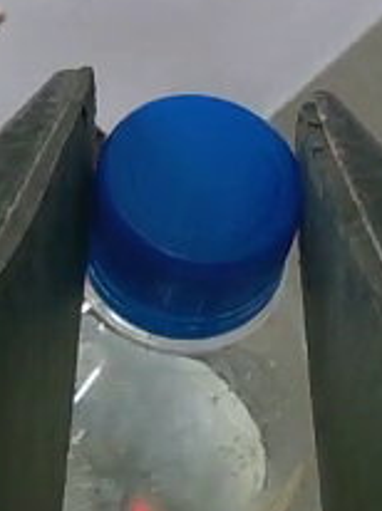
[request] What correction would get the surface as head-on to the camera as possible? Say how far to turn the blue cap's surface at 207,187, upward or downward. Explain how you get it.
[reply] Normal (right, down, forward): x=0.10, y=-0.41, z=-0.91
Result: turn it down by 28 degrees
